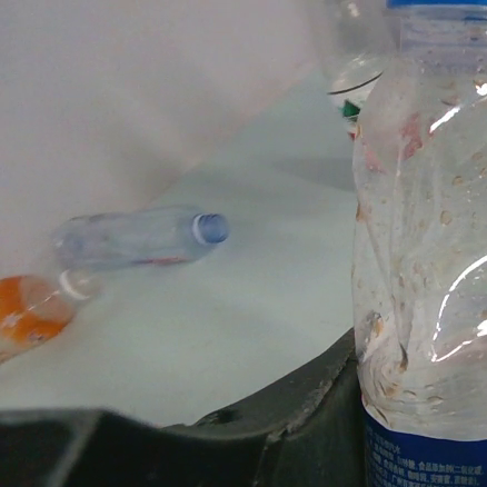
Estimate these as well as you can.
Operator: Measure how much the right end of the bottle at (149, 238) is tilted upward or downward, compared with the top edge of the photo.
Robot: 6° up
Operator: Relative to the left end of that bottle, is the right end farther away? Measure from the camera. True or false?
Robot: false
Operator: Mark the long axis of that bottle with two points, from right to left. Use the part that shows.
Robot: (228, 230) and (54, 247)
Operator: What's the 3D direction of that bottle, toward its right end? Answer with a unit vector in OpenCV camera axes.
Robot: x=0.85, y=-0.10, z=-0.52
